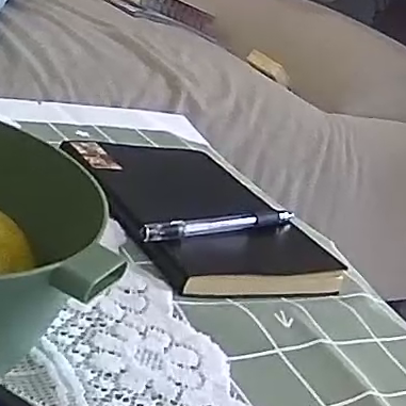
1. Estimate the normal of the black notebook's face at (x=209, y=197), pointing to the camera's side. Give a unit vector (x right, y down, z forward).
[0.28, -0.90, -0.34]
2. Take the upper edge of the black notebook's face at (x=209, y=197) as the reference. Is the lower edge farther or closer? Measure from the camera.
Closer
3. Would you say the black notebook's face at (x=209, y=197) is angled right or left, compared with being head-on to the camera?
Right
